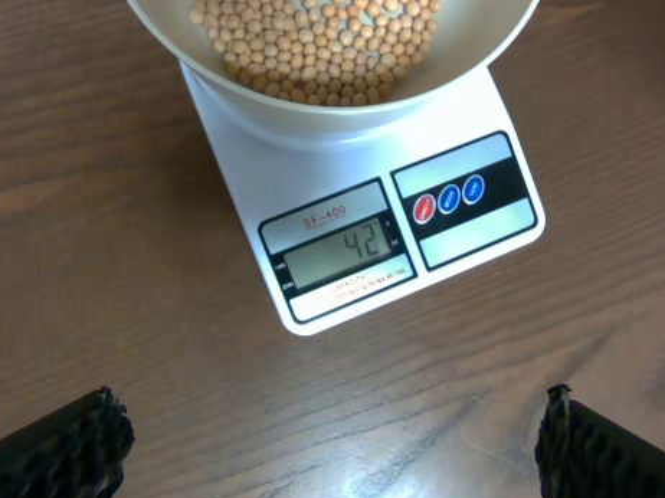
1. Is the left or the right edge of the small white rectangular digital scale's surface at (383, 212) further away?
Right.
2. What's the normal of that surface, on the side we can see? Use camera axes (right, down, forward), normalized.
(0.10, -0.04, -0.99)
